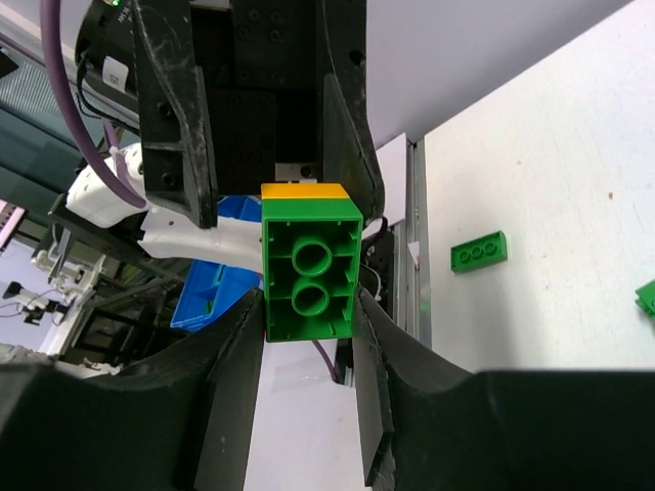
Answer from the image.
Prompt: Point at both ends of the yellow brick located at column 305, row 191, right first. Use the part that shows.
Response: column 349, row 190 and column 261, row 191

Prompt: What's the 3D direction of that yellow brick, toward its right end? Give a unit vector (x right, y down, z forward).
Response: x=0.98, y=-0.03, z=0.21

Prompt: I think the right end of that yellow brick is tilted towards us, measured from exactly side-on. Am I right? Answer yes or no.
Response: No.

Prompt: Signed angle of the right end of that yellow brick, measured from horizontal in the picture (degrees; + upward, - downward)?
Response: 0

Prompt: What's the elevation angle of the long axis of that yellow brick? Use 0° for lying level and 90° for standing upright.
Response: 54°.

